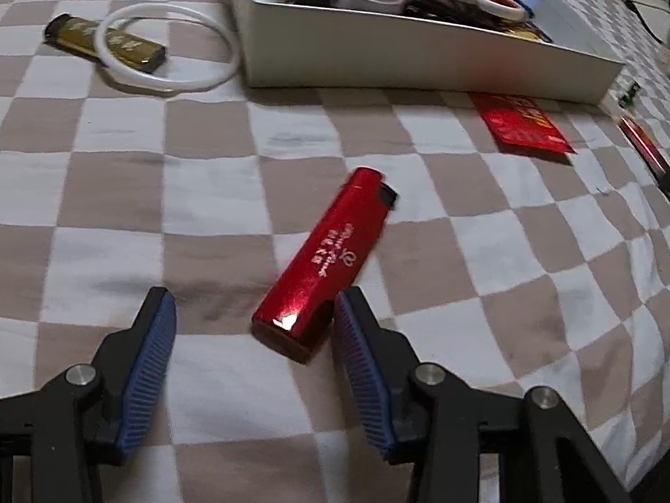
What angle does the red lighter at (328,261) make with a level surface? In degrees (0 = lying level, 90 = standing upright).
0°
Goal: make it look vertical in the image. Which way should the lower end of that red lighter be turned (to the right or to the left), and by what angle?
turn it right by 33°
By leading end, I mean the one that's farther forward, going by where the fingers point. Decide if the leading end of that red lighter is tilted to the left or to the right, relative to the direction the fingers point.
right
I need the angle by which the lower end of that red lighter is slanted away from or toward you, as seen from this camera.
toward by 36°
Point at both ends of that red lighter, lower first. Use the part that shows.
(271,347) and (381,173)
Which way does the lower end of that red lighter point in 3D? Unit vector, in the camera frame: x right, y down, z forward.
[-0.44, 0.69, -0.58]
